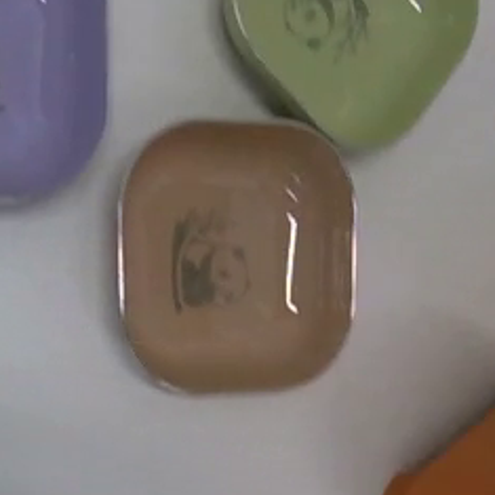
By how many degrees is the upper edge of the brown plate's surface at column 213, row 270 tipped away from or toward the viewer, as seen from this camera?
Away by 3°.
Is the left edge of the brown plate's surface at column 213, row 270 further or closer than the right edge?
Closer.
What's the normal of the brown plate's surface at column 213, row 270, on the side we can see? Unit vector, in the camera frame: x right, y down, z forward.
[0.53, -0.06, -0.84]
